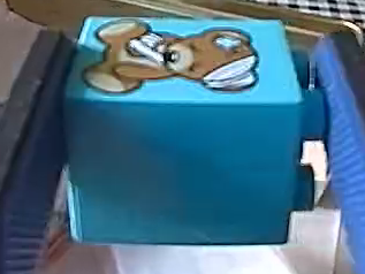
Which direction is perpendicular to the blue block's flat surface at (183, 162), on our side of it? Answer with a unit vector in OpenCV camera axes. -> x=-0.05, y=0.52, z=-0.85
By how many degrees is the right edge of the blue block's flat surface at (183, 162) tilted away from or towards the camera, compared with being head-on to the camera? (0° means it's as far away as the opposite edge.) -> towards by 3°
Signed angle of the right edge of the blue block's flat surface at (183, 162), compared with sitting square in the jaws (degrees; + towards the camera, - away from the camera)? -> 3
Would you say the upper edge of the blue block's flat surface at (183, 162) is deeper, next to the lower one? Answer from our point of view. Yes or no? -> no
